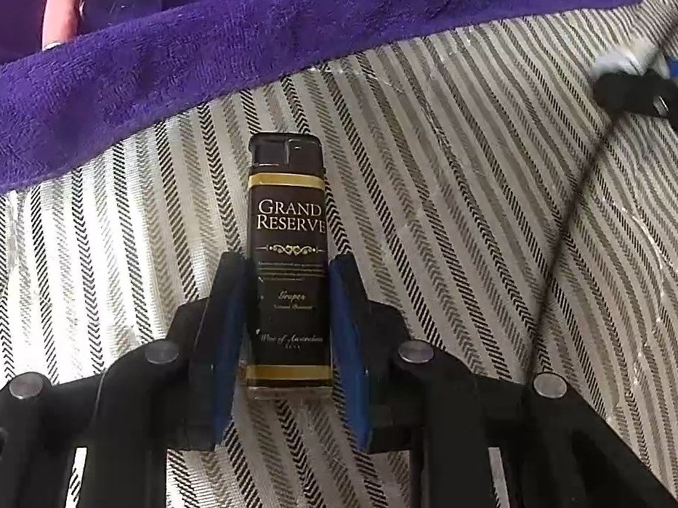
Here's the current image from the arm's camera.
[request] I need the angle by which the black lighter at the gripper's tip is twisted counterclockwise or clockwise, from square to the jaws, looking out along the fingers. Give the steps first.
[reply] Ends: upper <282, 132>; lower <291, 391>
Axis, lower to upper (right, down, forward): x=-0.08, y=-0.96, z=0.26
Fingers: x=-0.12, y=-0.47, z=0.87
Result: 3 deg counterclockwise.
